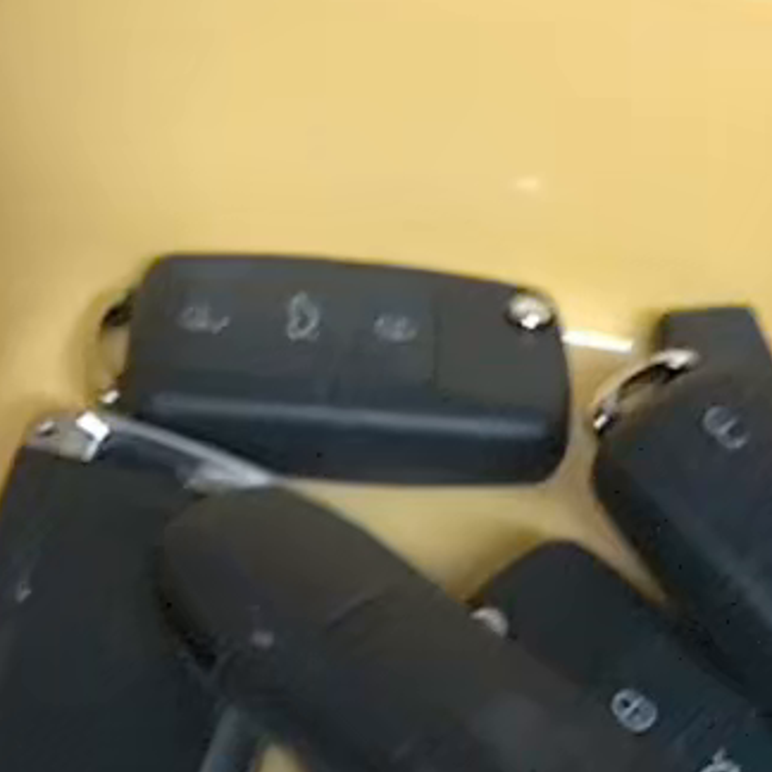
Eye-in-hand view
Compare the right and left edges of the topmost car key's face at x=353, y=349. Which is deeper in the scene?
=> Right
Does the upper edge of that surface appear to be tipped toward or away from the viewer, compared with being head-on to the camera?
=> Away
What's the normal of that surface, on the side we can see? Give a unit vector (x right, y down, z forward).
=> [0.17, -0.68, -0.71]
